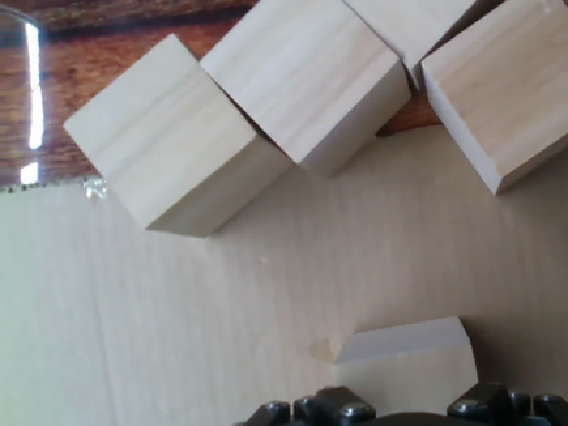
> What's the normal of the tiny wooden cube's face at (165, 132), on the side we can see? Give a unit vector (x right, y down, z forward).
x=-0.28, y=-0.09, z=-0.96
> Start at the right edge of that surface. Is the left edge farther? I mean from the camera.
Yes.
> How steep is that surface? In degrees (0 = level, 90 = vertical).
5°.
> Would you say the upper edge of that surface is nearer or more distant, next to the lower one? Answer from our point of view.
More distant.
